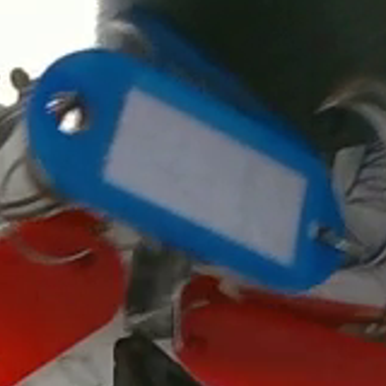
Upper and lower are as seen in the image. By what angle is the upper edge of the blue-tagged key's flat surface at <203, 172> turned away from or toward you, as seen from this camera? Away from me by 17°.
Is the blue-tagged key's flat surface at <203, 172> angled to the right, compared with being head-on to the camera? Yes.
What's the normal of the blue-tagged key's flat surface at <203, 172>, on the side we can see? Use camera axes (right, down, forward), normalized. [0.47, -0.23, -0.85]
